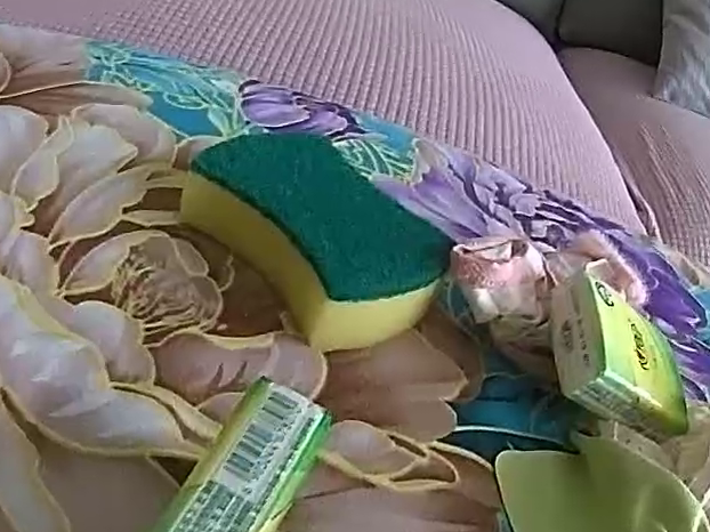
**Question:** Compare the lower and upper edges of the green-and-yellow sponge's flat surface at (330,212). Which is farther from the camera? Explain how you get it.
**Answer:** Normal (right, down, forward): x=0.32, y=-0.75, z=-0.58
Result: the upper edge

